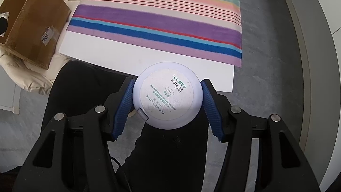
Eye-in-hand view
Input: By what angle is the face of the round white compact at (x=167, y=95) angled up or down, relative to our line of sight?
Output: 5 degrees up.
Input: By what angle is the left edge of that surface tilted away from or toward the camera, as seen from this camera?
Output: 2 degrees away.
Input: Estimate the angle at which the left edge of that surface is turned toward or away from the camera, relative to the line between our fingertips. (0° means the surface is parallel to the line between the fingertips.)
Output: 3 degrees away.
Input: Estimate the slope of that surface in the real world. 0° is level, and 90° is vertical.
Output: 2 degrees.
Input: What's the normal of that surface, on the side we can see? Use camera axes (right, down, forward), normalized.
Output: x=-0.02, y=-0.09, z=-1.00
